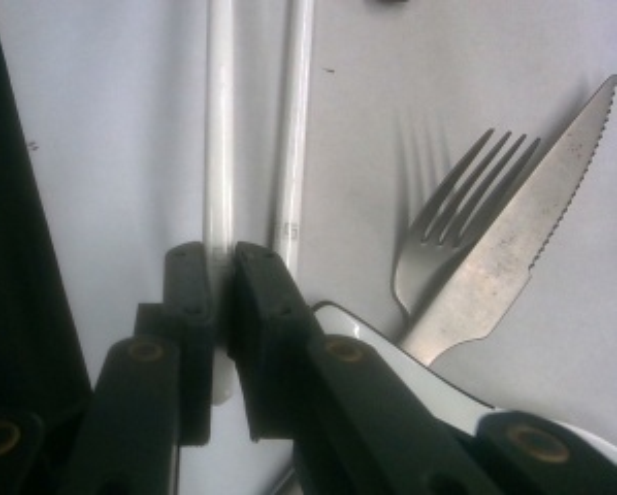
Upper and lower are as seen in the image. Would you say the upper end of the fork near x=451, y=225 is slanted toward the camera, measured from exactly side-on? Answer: no
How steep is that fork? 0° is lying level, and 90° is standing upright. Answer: 0 degrees
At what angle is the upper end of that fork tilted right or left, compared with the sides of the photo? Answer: right by 35 degrees
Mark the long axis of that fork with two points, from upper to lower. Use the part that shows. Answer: x=518, y=131 and x=393, y=308
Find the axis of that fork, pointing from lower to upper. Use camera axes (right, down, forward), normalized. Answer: [0.56, -0.81, 0.16]
